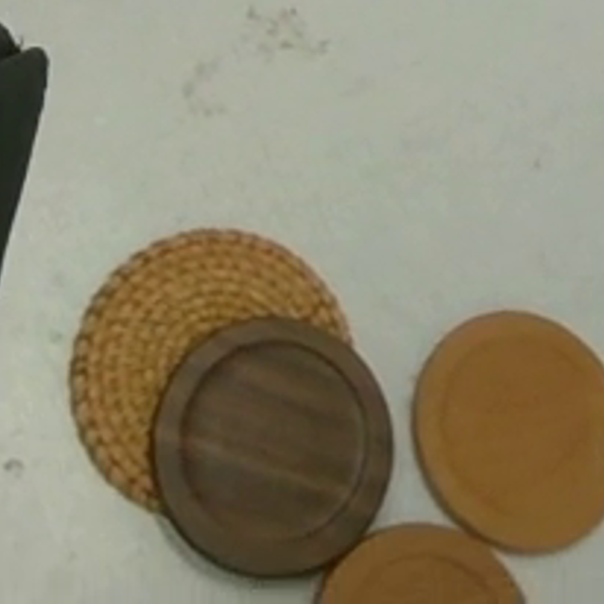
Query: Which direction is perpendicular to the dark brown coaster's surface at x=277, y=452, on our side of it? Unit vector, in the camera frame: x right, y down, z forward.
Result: (0.23, -0.28, -0.93)
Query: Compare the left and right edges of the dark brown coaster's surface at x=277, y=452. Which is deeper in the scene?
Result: The right edge
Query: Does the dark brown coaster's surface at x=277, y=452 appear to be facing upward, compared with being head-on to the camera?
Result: Yes
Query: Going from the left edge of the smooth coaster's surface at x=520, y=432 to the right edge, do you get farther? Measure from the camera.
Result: Yes
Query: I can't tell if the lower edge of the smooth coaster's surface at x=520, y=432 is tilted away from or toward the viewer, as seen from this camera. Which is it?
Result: Toward the viewer
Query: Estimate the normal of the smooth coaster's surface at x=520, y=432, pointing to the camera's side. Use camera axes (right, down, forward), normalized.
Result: (0.25, -0.27, -0.93)
